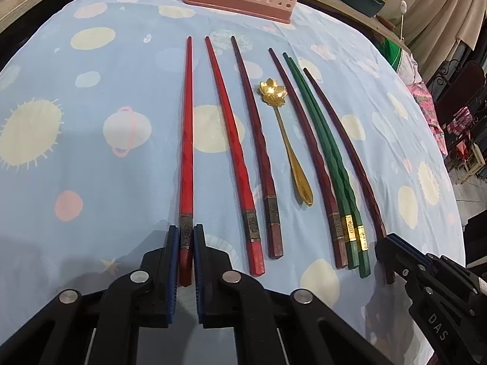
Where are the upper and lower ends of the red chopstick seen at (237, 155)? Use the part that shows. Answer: (206, 36) and (258, 275)
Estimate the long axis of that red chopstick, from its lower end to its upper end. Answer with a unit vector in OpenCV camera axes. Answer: x=-0.18, y=-0.90, z=0.39
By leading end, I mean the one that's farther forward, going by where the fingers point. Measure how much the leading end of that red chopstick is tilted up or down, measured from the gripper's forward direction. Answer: Up by 47 degrees.
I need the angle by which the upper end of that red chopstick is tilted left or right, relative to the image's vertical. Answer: Left by 12 degrees.
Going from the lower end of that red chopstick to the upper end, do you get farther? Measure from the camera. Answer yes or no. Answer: Yes.
